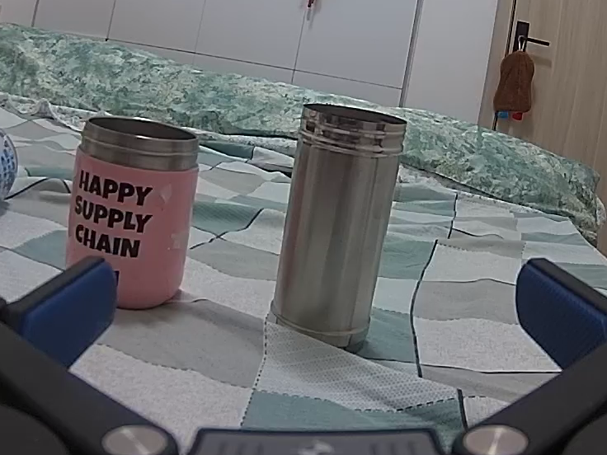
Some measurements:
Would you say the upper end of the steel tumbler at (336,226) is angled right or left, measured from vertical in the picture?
right
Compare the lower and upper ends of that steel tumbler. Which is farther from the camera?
the lower end
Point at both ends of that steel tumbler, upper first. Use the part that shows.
(354,107) and (316,344)
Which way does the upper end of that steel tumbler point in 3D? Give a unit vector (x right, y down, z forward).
x=0.14, y=-0.96, z=-0.24
